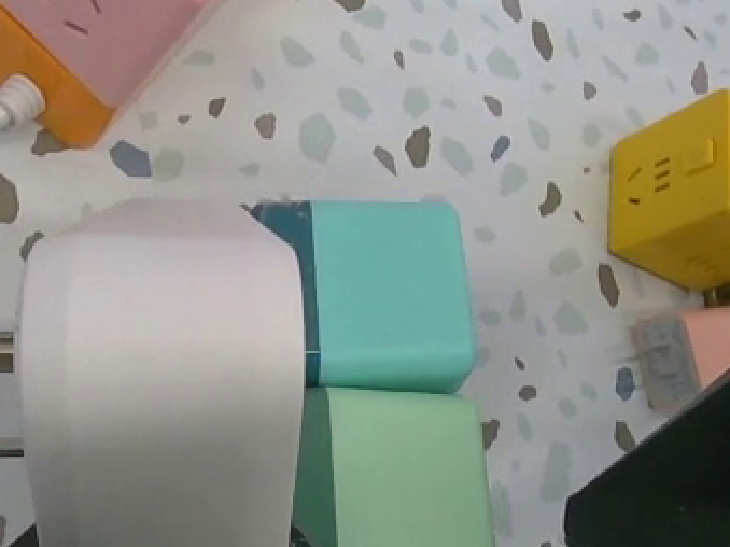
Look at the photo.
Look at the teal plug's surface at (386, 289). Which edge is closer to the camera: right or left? the left edge
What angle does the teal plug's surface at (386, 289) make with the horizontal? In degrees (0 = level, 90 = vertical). 25 degrees
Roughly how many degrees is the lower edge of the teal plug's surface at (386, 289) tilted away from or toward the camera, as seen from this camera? toward the camera by 26 degrees
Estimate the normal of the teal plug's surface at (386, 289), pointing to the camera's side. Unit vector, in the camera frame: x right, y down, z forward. [0.19, -0.44, -0.88]
